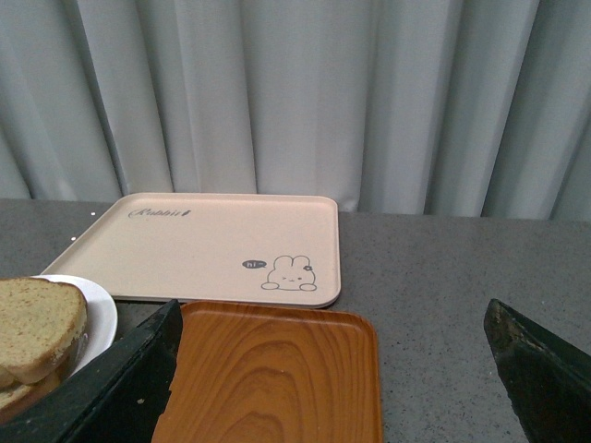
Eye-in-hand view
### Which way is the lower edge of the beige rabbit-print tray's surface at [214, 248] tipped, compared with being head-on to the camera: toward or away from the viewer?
Toward.

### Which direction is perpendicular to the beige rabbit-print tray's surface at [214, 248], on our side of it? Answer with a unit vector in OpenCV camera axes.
(-0.01, -0.85, -0.53)

